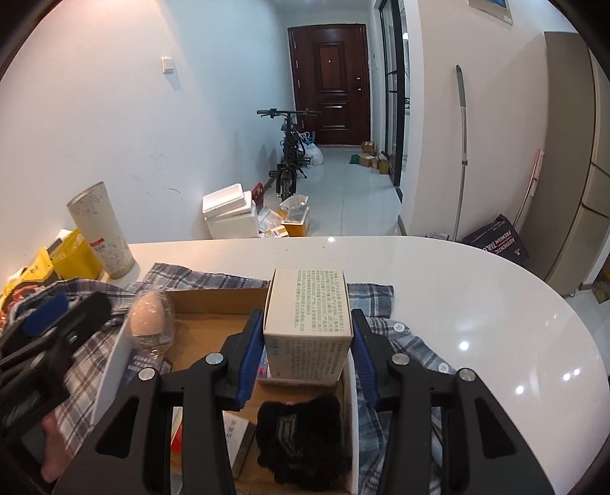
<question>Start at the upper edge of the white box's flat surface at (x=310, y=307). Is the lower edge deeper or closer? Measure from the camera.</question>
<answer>Closer.</answer>
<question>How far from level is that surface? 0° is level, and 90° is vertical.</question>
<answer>7°.</answer>
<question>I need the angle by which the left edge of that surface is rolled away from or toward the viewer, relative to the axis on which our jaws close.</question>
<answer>0°.</answer>
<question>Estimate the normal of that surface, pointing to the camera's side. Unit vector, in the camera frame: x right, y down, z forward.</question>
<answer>[0.01, -0.83, -0.56]</answer>
